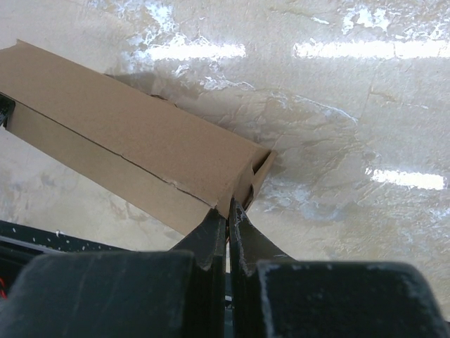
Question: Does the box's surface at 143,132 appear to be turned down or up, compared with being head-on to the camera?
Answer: up

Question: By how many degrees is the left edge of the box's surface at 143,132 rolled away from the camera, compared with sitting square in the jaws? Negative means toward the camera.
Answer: -3

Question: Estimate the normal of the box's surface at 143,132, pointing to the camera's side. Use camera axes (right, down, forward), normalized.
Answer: [0.03, -0.62, -0.79]

